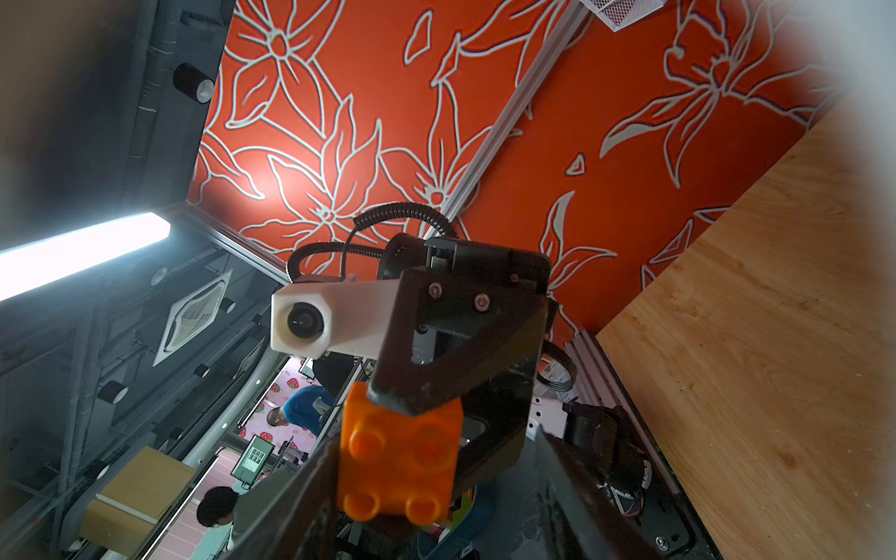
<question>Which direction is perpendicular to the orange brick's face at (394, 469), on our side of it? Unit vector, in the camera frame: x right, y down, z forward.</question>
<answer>x=0.03, y=-0.01, z=-1.00</answer>
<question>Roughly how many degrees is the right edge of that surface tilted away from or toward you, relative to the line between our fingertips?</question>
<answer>0 degrees</answer>
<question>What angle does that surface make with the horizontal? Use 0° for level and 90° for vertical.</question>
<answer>80 degrees</answer>
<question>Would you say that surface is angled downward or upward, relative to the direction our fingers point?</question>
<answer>Upward</answer>
